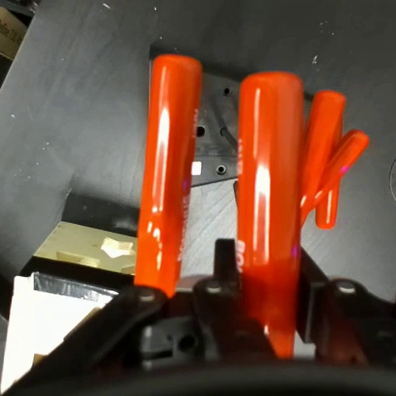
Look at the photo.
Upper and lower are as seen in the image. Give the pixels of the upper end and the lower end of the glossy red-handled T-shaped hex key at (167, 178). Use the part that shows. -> (181, 55) and (154, 295)
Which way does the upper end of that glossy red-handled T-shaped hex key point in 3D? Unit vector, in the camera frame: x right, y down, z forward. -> (0.12, -0.99, -0.11)
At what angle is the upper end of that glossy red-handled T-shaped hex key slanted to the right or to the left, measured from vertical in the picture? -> Right by 7 degrees
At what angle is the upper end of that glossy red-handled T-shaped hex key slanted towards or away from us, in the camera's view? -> Towards by 5 degrees
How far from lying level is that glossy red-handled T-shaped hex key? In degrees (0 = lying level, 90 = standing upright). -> 8 degrees
